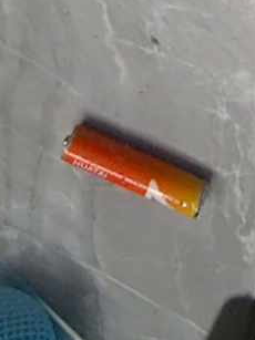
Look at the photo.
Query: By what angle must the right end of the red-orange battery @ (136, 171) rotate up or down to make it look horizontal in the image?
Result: turn it up by 23 degrees
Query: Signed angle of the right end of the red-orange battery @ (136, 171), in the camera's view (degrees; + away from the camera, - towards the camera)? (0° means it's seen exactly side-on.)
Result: -3
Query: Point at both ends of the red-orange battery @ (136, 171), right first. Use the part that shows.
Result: (203, 200) and (67, 141)
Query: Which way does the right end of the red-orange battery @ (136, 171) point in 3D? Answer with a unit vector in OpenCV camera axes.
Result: [0.91, 0.40, -0.06]
